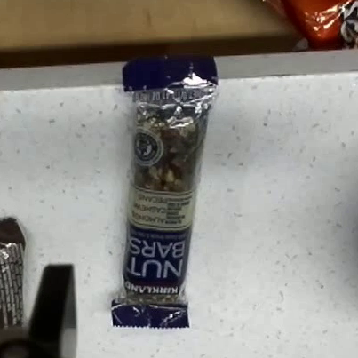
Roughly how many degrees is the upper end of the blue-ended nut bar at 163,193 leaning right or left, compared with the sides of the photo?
7 deg right
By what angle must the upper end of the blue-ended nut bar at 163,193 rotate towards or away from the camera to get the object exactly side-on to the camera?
Turn it 28 deg away from the camera
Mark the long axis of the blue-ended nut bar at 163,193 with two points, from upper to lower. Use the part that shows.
180,55 and 147,329
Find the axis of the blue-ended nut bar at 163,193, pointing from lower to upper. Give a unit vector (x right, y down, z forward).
(0.12, -0.90, -0.42)
